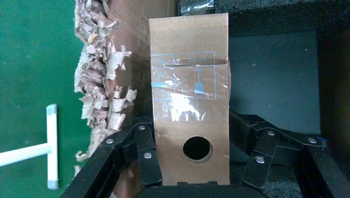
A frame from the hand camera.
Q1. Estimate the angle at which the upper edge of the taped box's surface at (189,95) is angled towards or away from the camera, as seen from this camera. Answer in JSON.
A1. {"direction": "none", "degrees": 0}

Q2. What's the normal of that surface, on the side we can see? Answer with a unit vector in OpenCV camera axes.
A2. (-0.10, 0.03, -0.99)

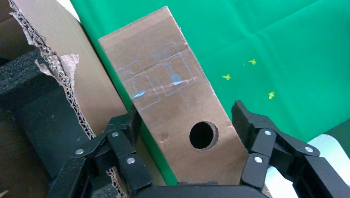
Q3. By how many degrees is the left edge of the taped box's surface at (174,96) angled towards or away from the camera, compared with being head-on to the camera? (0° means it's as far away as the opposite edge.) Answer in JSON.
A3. {"direction": "towards", "degrees": 1}

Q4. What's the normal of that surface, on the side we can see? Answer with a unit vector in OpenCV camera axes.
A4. (0.03, 0.02, -1.00)

